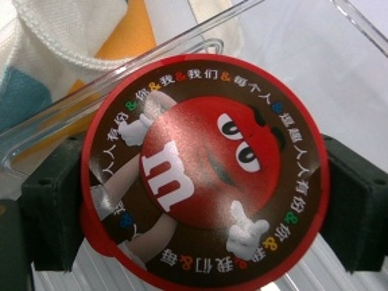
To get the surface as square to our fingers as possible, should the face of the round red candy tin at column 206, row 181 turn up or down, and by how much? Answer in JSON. {"turn": "down", "degrees": 34}
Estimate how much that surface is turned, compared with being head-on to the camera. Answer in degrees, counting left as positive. -8
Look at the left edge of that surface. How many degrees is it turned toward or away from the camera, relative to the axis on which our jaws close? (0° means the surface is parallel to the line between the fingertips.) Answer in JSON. {"direction": "none", "degrees": 0}
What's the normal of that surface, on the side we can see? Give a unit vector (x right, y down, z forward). (0.09, -0.23, -0.97)
